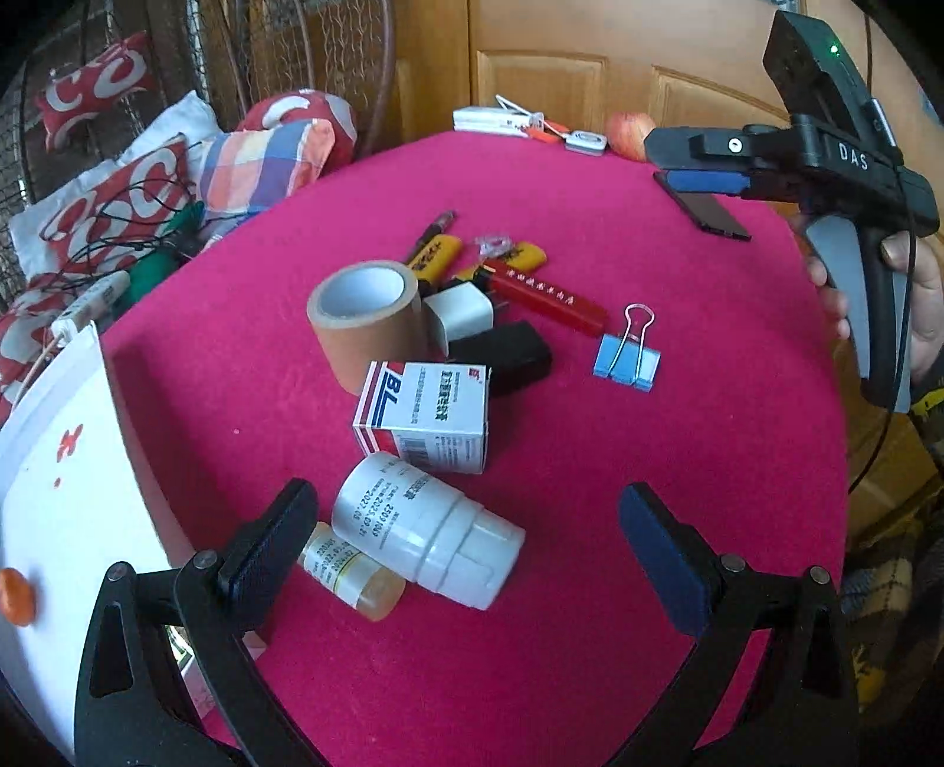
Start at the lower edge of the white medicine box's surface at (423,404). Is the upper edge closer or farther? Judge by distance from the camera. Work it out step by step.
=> Normal (right, down, forward): (0.02, -0.63, -0.78)
Result: farther
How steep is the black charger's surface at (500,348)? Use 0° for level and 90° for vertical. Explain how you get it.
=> Normal (right, down, forward): (-0.01, -0.64, -0.77)
Up: (-0.01, -0.62, -0.78)
Result: 1 degree
